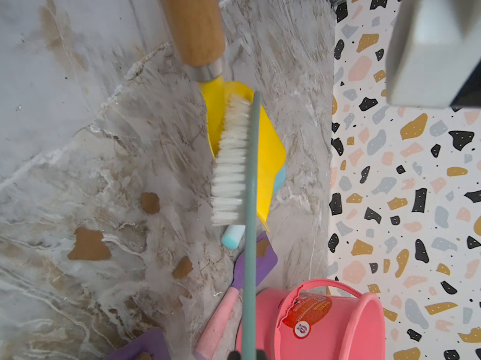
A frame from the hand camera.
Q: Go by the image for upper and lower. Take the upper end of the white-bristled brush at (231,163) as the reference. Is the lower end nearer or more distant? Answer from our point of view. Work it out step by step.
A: Ends: lower (223,226); upper (240,95)
Axis, upper to lower (right, down, forward): x=-0.09, y=0.82, z=-0.56
Result: Nearer.
